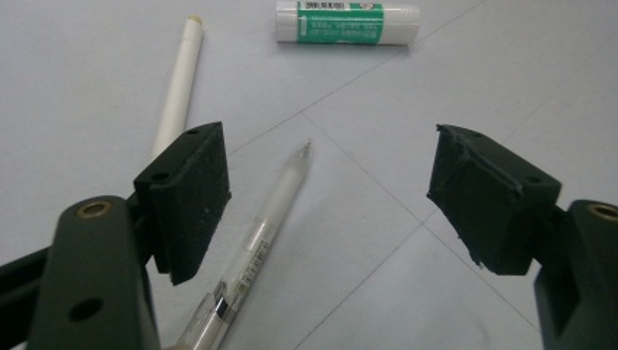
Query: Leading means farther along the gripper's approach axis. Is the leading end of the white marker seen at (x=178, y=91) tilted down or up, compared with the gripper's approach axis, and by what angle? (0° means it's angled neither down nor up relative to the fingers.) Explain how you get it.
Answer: Ends: upper (x=197, y=16); lower (x=161, y=163)
Axis, lower to upper (right, down, forward): [-0.03, -0.87, 0.50]
Fingers: [0.00, -0.30, 0.95]
Result: up by 43°
